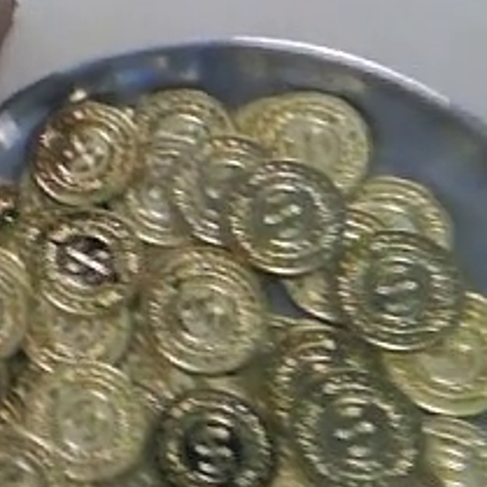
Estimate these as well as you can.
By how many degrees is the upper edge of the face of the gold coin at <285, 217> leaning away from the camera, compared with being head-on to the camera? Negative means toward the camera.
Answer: 9
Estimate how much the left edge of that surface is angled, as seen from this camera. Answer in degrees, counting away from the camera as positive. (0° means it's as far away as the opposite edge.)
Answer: -7
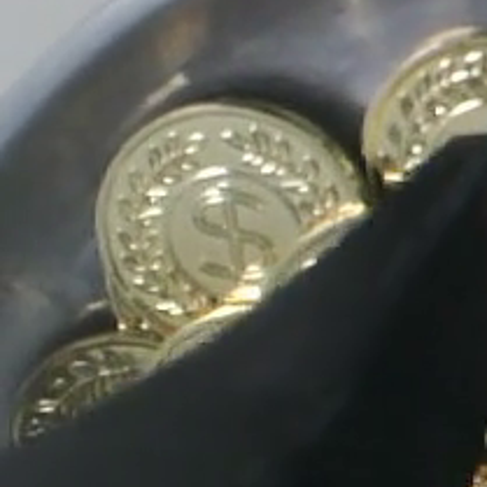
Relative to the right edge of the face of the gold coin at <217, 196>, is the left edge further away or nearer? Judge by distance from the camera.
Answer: further away
